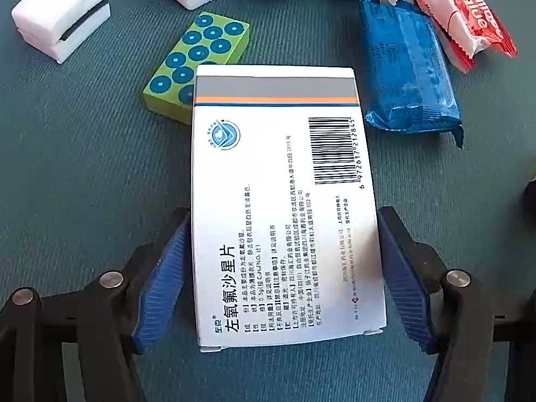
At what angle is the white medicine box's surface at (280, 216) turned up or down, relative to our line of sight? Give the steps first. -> Normal (right, down, forward): [0.07, -0.18, -0.98]
Result: 8° up
